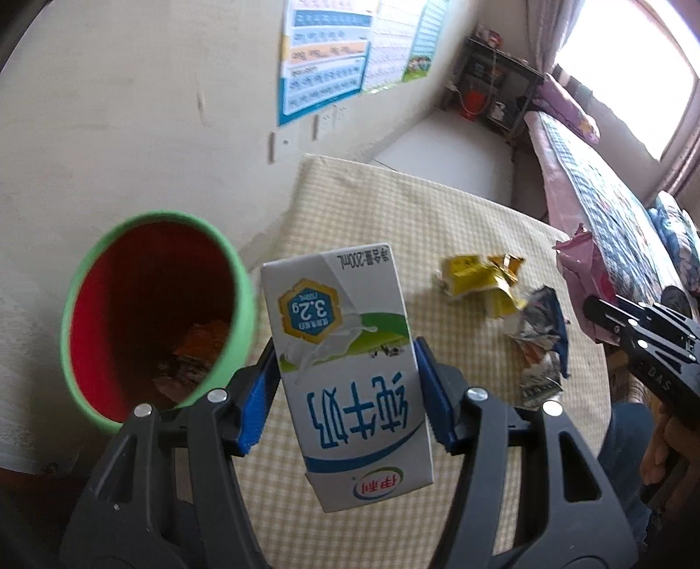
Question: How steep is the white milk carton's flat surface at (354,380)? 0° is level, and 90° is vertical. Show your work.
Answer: Normal (right, down, forward): (0.13, -0.17, -0.98)
Up: (0.18, -0.50, -0.85)
Result: 21 deg

